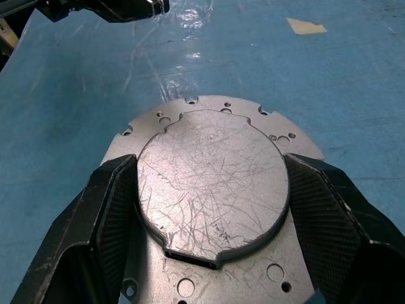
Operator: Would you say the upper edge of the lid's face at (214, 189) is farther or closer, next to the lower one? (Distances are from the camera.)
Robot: farther
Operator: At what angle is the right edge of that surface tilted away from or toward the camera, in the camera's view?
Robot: away by 2 deg
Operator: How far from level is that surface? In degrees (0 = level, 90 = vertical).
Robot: 5 deg
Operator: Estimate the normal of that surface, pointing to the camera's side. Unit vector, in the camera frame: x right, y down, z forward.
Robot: x=0.00, y=-0.61, z=-0.80
